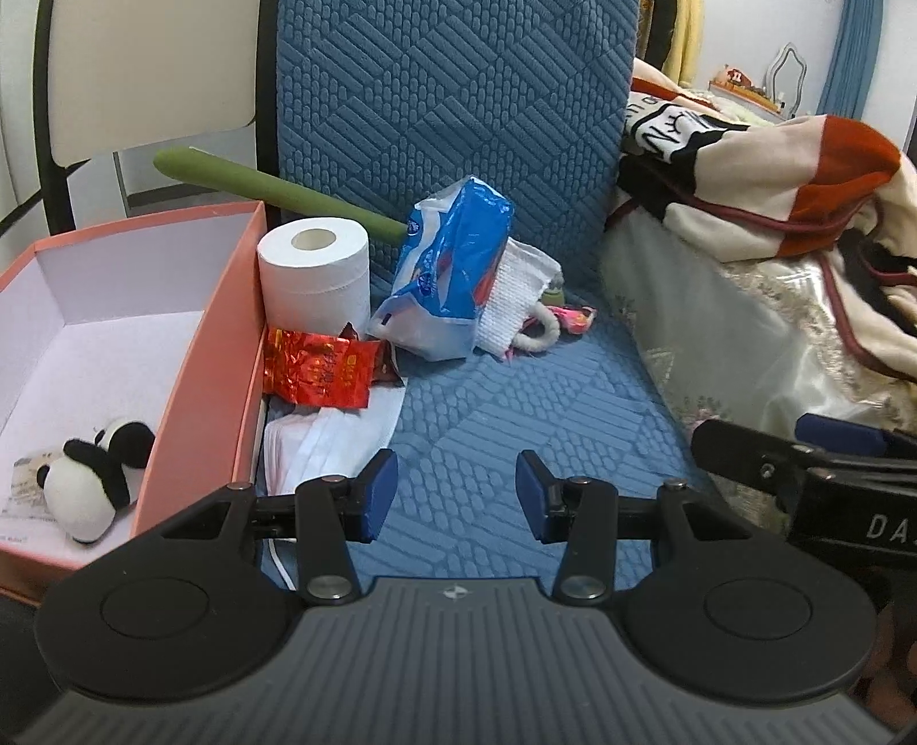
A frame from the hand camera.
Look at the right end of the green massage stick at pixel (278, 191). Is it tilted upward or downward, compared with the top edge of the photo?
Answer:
down
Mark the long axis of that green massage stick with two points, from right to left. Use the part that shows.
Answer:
(404, 234) and (154, 157)
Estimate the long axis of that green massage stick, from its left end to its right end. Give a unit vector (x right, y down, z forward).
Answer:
[0.88, 0.25, 0.41]
